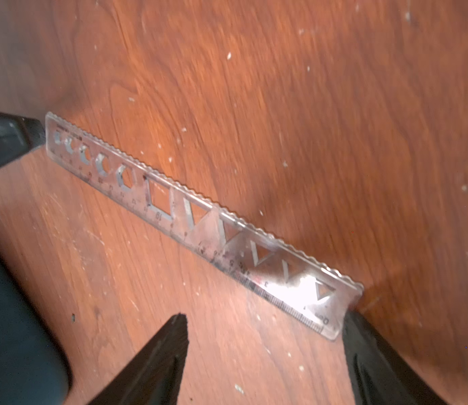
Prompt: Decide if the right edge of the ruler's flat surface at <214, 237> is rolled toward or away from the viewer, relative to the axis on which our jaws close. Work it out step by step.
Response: Normal (right, down, forward): x=-0.52, y=0.21, z=-0.82
Line between the fingertips: x=0.99, y=0.01, z=-0.16
Result: toward the viewer

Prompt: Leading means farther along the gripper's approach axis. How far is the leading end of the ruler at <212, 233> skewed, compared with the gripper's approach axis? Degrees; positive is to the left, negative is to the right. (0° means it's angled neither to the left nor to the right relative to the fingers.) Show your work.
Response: Ends: left <38, 124>; right <352, 320>
Axis, right to left (right, down, forward): x=-0.81, y=-0.43, z=0.41
Fingers: x=0.15, y=-0.45, z=0.88
Result: 64

